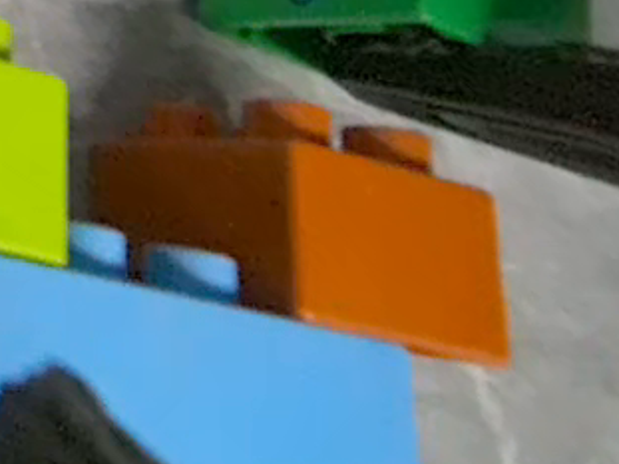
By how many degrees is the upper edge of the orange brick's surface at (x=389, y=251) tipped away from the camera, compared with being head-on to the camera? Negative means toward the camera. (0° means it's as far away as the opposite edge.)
2
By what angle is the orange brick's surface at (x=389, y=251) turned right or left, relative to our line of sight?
52 degrees right
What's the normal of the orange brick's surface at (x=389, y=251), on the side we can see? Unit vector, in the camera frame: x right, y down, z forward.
[0.76, -0.02, -0.65]
